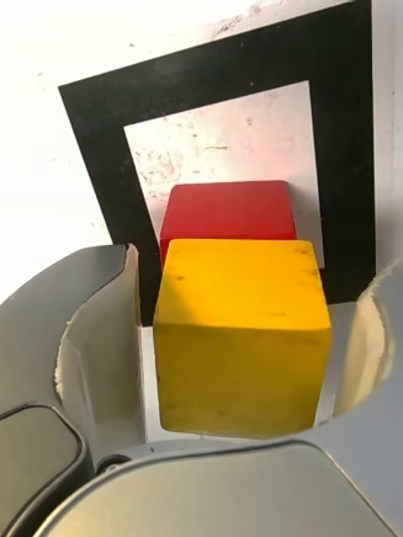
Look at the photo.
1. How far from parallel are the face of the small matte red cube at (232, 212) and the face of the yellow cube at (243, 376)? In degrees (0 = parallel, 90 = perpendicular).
84°
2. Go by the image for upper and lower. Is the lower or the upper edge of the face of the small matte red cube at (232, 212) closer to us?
lower
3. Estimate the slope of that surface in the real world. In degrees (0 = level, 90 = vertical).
89°
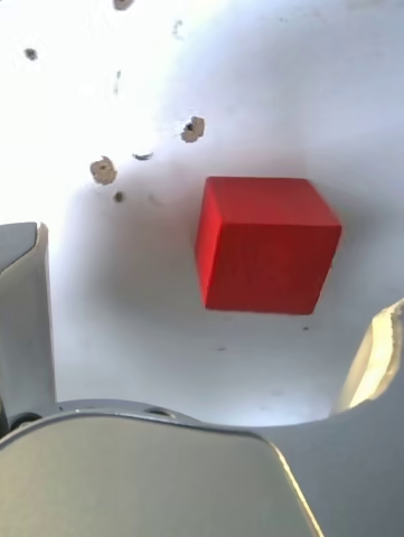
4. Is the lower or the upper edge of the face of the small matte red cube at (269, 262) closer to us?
upper
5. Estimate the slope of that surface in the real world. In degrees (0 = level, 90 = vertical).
2°
